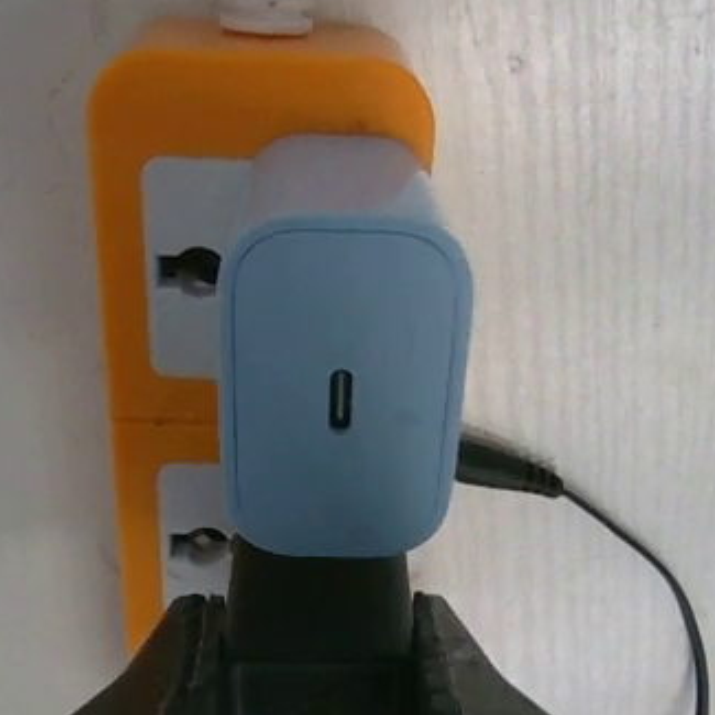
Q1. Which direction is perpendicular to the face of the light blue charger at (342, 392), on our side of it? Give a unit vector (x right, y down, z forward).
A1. [0.02, 0.30, -0.95]

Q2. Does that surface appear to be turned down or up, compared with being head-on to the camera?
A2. Down

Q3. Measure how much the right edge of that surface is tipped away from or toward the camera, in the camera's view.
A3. Away by 1°

